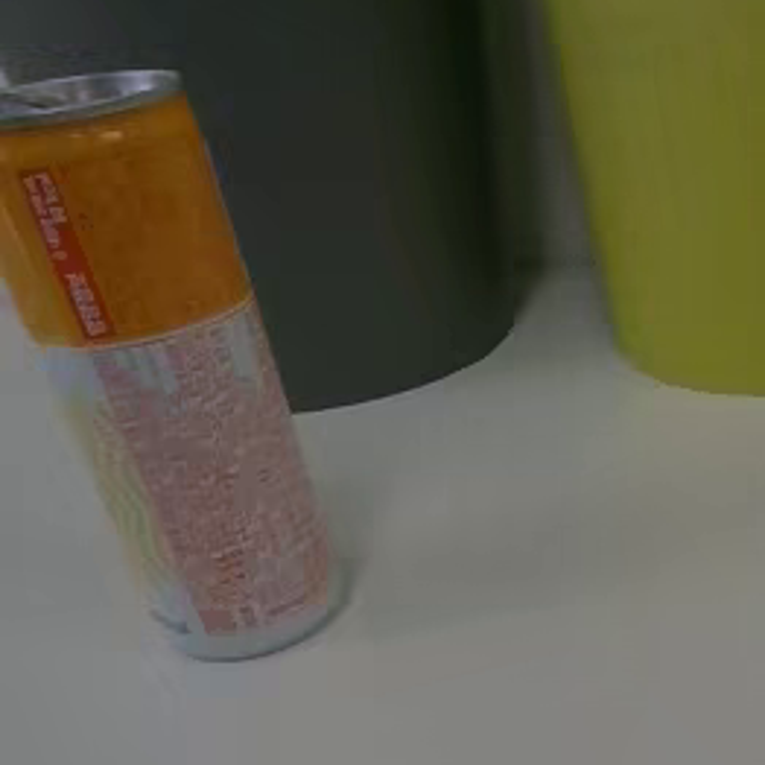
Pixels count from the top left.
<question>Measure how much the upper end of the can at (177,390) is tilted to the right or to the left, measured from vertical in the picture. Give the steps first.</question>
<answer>Ends: upper (77,74); lower (258,652)
Result: 17° left</answer>
